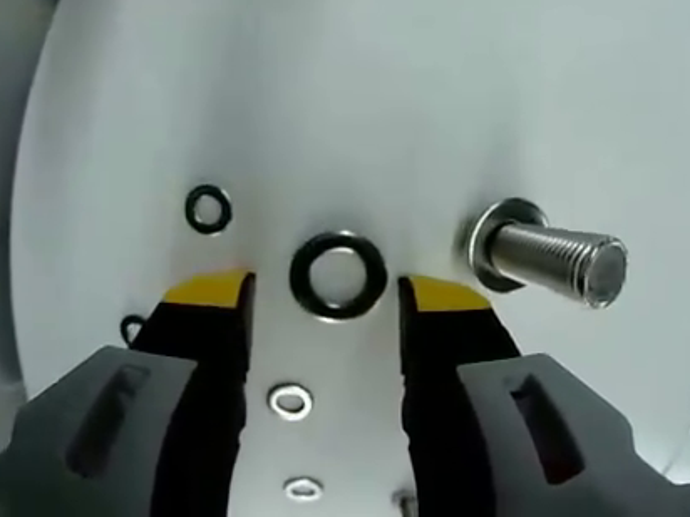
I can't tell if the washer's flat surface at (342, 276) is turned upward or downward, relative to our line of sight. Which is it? downward
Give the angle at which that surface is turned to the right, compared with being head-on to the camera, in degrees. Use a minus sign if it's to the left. 4
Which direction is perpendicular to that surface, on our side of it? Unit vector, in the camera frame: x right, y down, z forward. (0.07, 0.20, -0.98)
